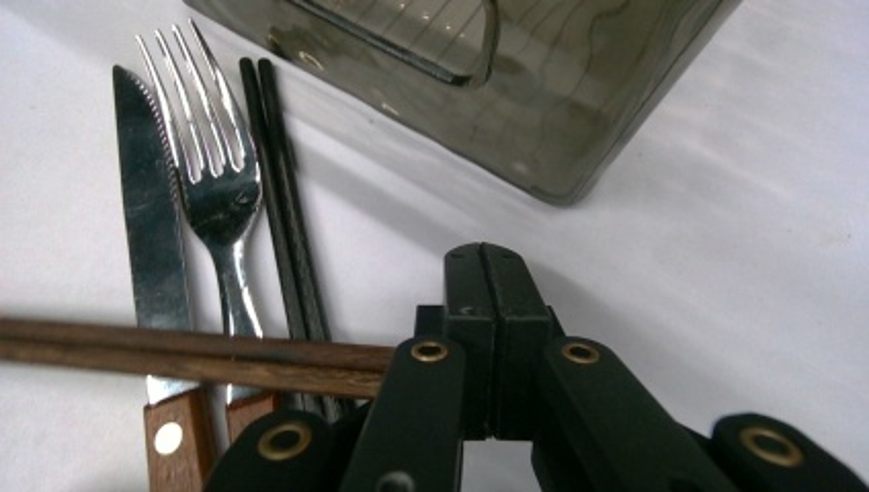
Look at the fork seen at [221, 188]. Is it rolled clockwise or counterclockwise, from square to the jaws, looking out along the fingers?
counterclockwise
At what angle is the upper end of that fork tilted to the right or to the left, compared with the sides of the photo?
to the left by 4 degrees
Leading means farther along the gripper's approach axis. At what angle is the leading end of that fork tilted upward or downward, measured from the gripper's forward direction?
upward by 53 degrees
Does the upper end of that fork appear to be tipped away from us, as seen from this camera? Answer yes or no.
yes
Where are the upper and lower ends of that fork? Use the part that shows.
[208, 21] and [233, 342]
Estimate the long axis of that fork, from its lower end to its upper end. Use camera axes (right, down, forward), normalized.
[-0.22, -0.92, 0.32]
